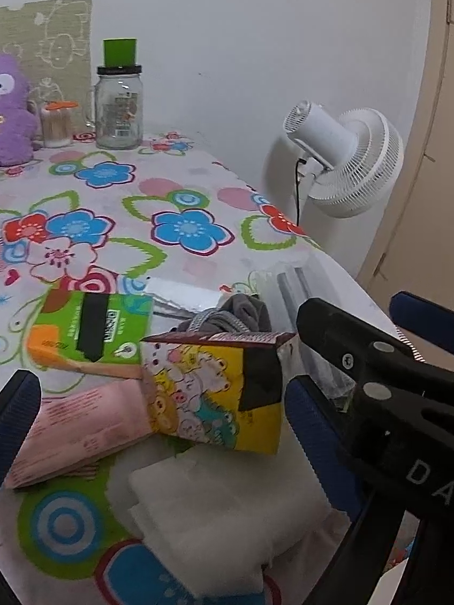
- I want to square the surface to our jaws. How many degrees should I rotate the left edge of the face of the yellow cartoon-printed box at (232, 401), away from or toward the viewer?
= turn it 42 deg toward the viewer
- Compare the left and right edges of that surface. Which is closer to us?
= right
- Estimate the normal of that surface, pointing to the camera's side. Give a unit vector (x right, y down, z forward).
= (-0.49, -0.07, -0.87)
